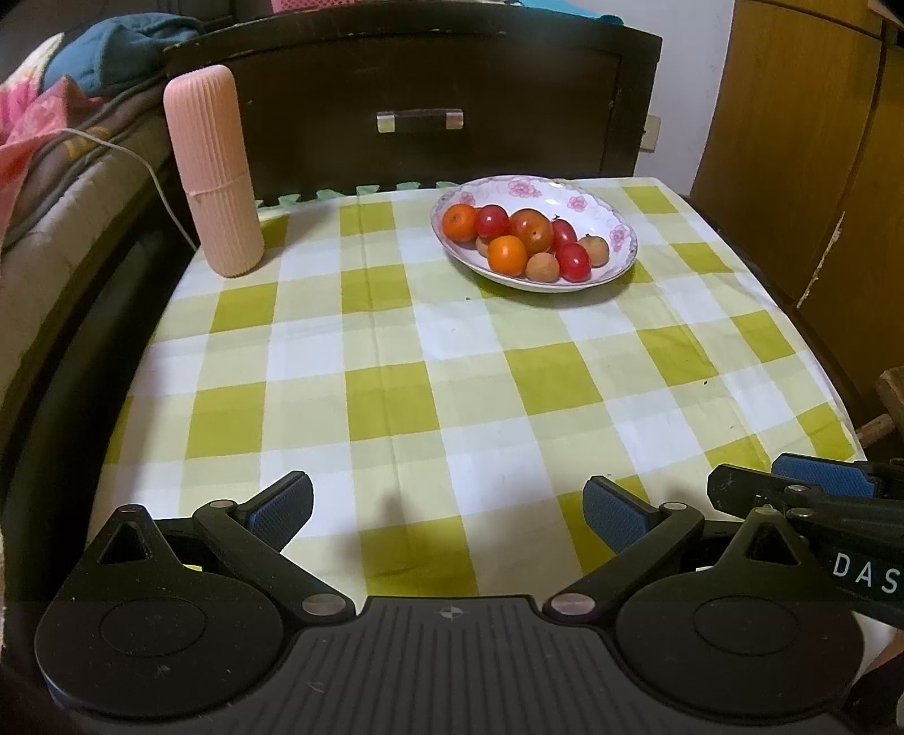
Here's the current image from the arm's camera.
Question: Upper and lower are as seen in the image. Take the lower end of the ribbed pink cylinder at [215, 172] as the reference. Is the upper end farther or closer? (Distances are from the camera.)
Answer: closer

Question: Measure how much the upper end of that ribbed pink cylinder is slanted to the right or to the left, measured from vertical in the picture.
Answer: 12 deg left

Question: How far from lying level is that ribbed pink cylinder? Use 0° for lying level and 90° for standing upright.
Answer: 87 deg

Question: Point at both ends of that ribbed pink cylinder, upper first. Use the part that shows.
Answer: [198, 69] and [241, 275]

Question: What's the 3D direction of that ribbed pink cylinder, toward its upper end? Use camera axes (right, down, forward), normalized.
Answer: x=0.08, y=-0.65, z=-0.76

